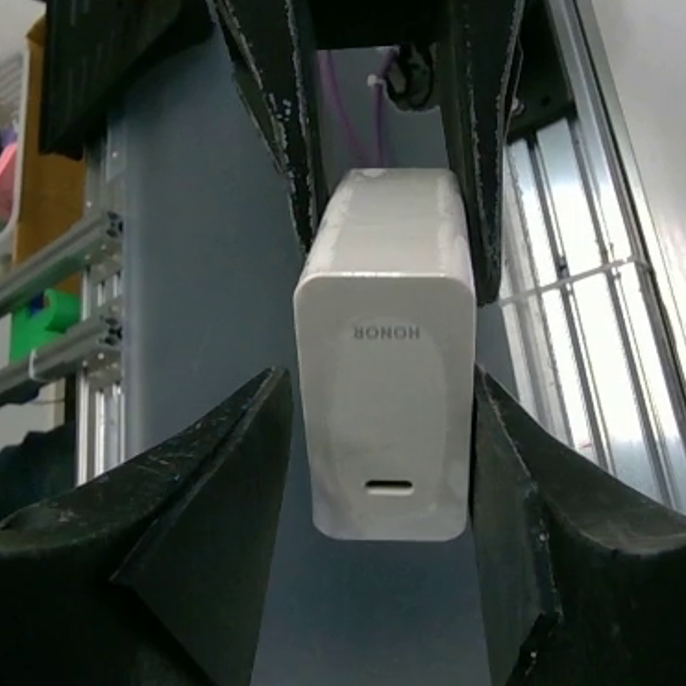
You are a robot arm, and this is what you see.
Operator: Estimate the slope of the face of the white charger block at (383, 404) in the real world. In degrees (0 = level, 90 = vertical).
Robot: 49 degrees.
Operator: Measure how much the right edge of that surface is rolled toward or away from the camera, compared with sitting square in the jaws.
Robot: 2 degrees toward the camera.
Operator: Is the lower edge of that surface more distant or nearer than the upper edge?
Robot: More distant.
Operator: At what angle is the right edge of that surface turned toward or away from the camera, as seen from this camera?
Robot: 5 degrees toward the camera.
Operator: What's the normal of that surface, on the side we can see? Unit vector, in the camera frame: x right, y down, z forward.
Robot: (-0.12, 0.46, -0.88)
